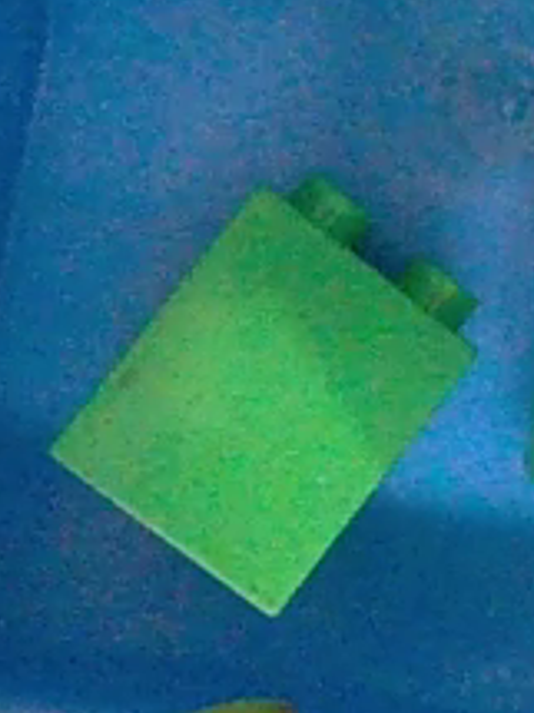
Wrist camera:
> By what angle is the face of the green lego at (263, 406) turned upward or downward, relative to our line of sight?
Down by 7°
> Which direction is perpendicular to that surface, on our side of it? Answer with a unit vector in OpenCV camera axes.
(-0.08, 0.09, -0.99)
